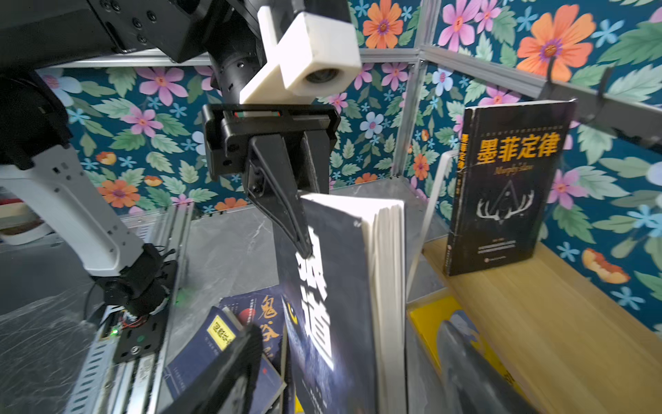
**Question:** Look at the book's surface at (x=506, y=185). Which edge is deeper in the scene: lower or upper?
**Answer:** the lower edge

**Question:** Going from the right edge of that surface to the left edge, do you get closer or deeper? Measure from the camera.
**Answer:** closer

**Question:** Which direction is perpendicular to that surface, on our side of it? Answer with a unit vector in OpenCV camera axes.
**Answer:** x=0.18, y=0.40, z=-0.90

